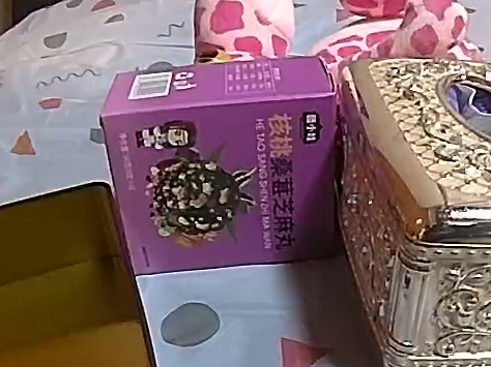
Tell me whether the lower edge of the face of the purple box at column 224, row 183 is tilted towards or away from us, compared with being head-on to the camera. Away from us.
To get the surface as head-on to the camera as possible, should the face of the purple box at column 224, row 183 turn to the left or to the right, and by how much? 0°.
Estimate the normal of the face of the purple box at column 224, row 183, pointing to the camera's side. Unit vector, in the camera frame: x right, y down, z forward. x=0.03, y=0.49, z=-0.87
